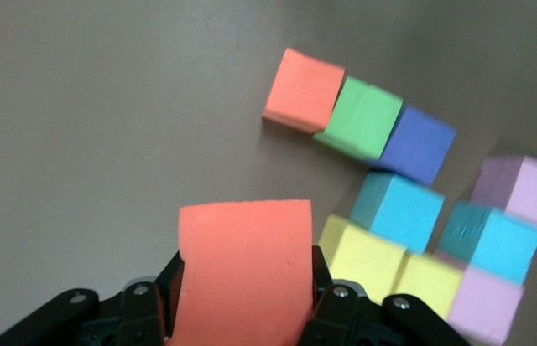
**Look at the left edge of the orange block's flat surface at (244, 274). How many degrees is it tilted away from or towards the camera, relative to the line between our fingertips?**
4° away

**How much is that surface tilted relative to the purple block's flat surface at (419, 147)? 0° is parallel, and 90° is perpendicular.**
31°

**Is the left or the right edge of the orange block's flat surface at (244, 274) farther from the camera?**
left

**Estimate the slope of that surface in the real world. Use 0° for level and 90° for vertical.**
30°

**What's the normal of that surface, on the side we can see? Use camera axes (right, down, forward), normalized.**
[-0.10, -0.41, -0.91]

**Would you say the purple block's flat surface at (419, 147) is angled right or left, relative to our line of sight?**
right

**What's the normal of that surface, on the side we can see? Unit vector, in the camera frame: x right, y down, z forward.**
[0.09, 0.08, -0.99]

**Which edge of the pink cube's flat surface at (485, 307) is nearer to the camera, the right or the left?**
left

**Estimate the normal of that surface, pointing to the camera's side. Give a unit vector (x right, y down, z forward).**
[0.09, 0.04, -1.00]

